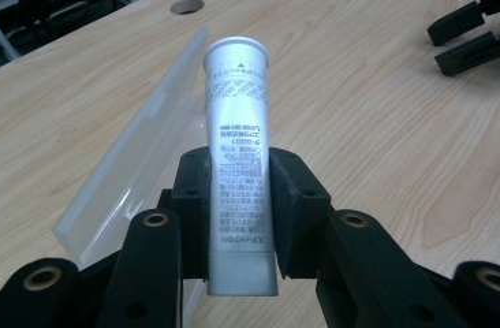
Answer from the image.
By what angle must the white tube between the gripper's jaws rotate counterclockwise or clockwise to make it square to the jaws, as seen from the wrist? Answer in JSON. {"turn": "none", "degrees": 0}
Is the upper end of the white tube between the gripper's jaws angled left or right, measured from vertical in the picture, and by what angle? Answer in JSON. {"direction": "left", "degrees": 2}
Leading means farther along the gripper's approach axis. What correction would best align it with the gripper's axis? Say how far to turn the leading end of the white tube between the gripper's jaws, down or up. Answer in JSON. {"turn": "down", "degrees": 51}
